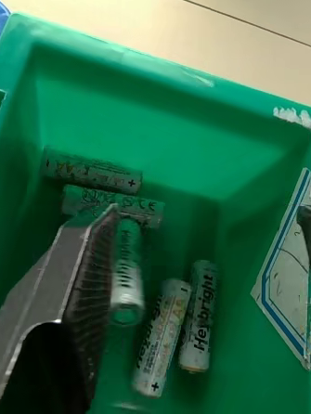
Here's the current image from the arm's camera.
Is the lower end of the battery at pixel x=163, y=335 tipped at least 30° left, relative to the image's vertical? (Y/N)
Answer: N
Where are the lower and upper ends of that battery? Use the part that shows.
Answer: x=143, y=394 and x=180, y=280
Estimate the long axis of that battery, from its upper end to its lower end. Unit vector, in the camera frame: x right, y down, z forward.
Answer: (-0.34, 0.90, -0.28)
